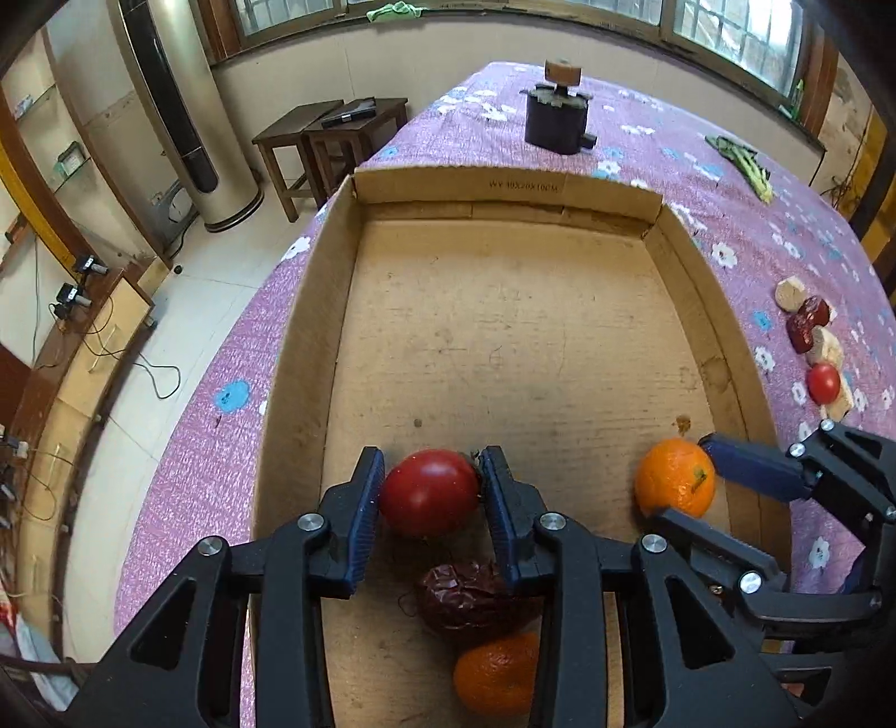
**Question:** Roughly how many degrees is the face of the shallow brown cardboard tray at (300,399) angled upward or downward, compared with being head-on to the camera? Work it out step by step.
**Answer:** Normal (right, down, forward): [0.98, -0.10, -0.17]
Result: up by 6 deg

